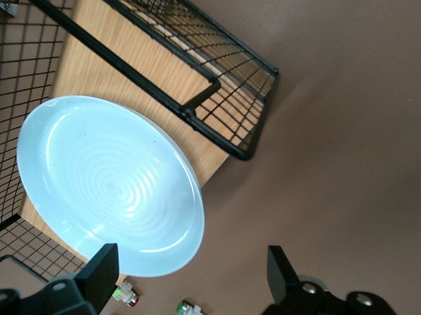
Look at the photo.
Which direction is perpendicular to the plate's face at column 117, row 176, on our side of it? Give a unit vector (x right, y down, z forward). (-0.27, 0.43, -0.86)
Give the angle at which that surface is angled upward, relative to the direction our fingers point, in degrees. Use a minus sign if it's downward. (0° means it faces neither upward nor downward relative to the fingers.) -20
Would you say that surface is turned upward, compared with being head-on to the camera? No.
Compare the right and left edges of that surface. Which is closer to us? Right.
